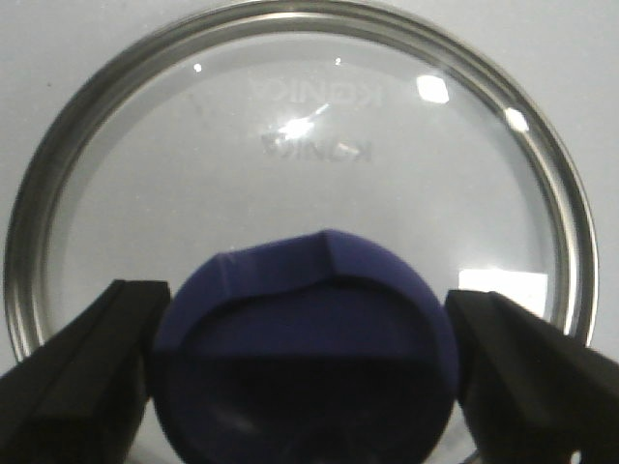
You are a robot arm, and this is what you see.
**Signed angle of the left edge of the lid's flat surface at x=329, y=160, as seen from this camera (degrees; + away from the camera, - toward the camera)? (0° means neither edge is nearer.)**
-4

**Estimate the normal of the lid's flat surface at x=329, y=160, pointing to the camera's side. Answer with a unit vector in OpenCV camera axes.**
(0.02, 0.16, -0.99)

